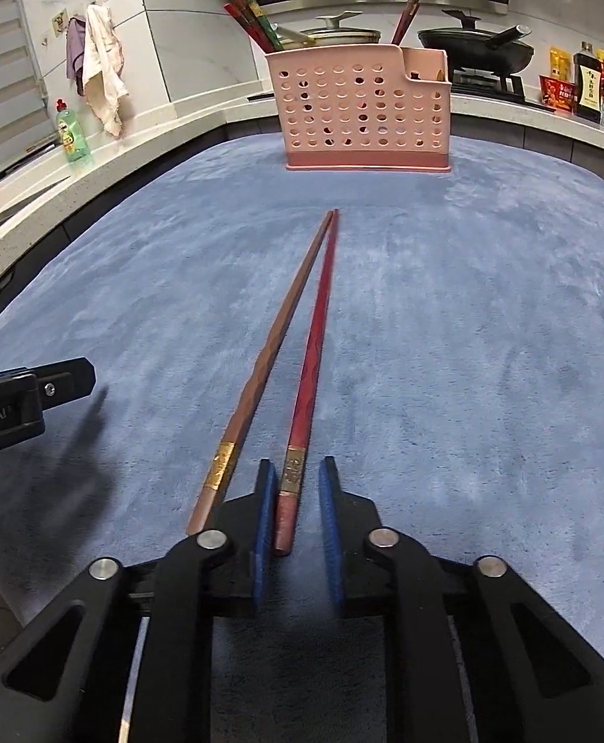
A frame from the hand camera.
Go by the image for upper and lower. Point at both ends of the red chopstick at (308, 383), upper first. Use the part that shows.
(336, 210) and (279, 556)
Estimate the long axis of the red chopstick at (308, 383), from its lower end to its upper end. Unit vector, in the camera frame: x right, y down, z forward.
(0.14, -0.76, 0.63)
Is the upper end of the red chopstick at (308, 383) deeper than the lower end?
Yes.
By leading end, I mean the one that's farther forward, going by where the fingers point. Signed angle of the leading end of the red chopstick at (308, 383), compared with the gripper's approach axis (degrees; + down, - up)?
-38
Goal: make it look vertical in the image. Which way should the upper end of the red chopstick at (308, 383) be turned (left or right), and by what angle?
Turn it 9° left.
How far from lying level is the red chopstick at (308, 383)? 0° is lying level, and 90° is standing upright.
0°.
